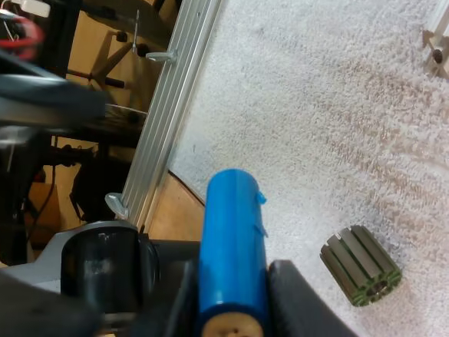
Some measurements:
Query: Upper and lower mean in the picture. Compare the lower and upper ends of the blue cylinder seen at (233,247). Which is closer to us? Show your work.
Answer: Ends: lower (233,332); upper (234,169)
Axis, upper to lower (right, down, forward): (-0.02, 0.43, -0.90)
Result: The lower end.
